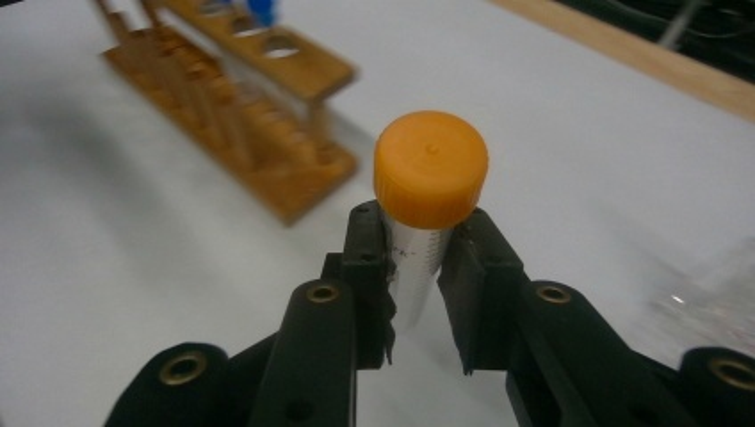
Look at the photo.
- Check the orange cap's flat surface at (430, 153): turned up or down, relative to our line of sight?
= up
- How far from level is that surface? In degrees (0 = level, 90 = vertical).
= 8°
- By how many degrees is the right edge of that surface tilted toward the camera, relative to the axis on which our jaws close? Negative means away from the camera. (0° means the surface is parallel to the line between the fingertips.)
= 0
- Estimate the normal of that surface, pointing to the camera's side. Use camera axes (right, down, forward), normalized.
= x=0.02, y=-0.45, z=-0.89
